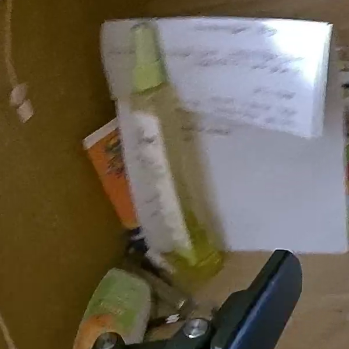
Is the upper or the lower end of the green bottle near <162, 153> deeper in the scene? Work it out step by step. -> Ends: lower <203, 281>; upper <145, 21>
Axis, upper to lower (right, down, forward): x=0.24, y=0.89, z=0.40
Result: lower
